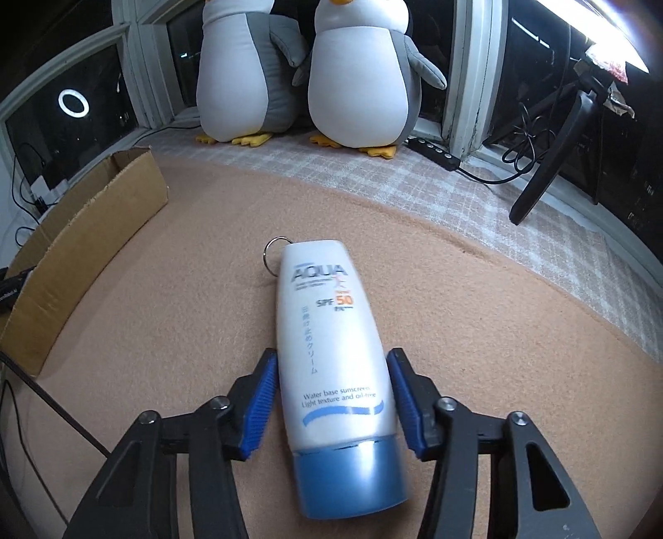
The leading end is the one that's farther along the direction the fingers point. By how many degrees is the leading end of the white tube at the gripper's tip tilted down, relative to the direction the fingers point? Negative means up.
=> -38
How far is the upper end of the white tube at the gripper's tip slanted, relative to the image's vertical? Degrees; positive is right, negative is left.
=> -6
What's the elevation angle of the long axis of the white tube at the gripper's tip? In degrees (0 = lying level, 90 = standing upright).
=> 2 deg.
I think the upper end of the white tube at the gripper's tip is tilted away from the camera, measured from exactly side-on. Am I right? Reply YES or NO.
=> YES
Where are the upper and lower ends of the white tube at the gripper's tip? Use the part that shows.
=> <321, 240> and <350, 517>
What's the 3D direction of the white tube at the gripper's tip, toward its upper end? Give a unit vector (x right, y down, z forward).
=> [-0.09, -0.75, 0.65]
